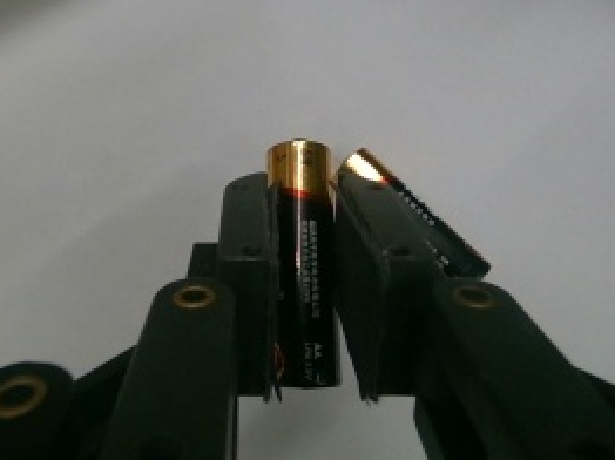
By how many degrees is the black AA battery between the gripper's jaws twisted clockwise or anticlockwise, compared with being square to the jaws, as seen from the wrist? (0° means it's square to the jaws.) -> 1 degree anticlockwise
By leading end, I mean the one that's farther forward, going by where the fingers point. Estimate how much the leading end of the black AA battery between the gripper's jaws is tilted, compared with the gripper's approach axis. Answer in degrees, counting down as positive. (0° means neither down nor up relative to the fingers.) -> -53
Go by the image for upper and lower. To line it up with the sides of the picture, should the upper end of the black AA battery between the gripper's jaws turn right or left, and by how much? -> turn it 3 degrees right
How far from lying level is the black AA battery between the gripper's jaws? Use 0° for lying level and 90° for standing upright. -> 7 degrees
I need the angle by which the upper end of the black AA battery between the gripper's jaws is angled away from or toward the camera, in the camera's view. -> 12 degrees away
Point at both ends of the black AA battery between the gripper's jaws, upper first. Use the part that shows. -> (300, 139) and (312, 386)
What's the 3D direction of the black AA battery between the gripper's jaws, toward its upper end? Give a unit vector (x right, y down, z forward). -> [-0.04, -0.96, 0.26]
